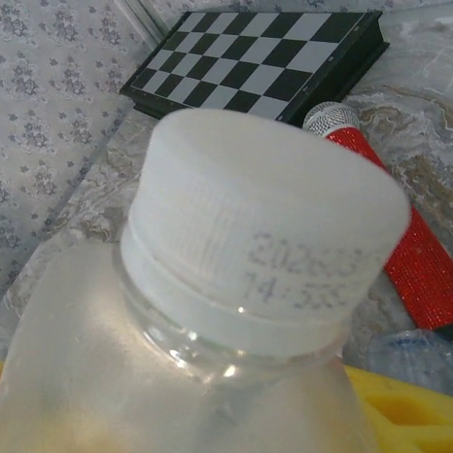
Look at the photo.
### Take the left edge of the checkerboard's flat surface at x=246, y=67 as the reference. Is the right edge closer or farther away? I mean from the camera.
Closer

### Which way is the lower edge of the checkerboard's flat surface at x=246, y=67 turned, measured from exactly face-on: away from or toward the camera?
Toward

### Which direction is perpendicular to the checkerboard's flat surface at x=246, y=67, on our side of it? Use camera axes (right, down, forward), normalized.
(-0.46, -0.48, -0.75)

